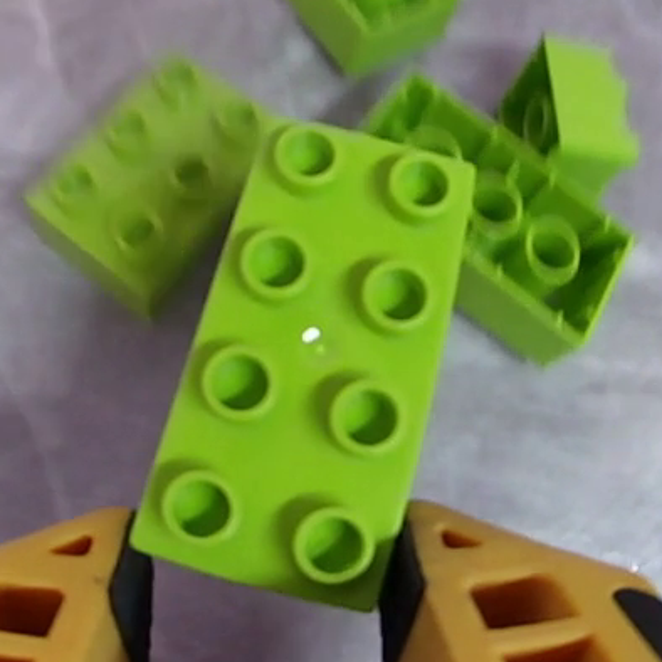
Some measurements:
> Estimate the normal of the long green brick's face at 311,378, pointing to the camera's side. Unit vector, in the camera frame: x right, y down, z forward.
(0.05, -0.23, -0.97)
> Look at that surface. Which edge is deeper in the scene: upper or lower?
The upper edge
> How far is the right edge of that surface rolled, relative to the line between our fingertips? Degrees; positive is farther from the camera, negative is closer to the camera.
-3
